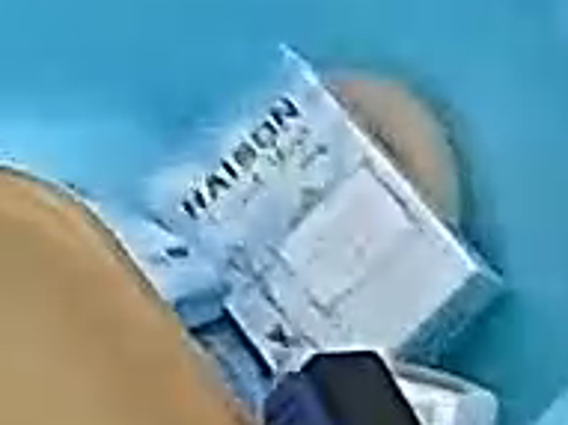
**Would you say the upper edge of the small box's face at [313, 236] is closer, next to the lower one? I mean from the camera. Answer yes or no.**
no

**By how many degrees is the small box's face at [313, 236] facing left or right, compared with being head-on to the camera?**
left by 24°

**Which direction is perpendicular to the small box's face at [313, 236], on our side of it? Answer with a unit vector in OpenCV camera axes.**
(-0.41, -0.27, -0.87)

